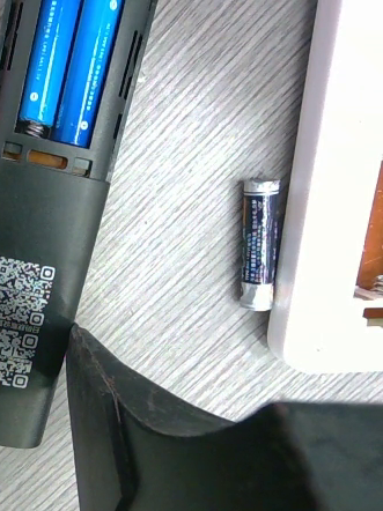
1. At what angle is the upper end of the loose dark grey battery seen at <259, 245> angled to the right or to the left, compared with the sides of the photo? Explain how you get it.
Ends: upper <260, 177>; lower <257, 311>
Result: right by 1°
